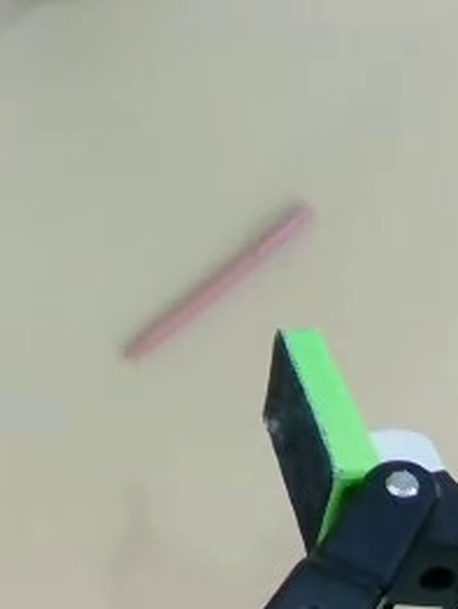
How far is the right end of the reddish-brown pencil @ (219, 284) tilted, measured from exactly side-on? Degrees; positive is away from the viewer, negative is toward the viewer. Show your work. Ends: right (311, 209); left (125, 356)
Axis, left to right (right, down, forward): x=0.78, y=-0.61, z=0.13
Result: 8
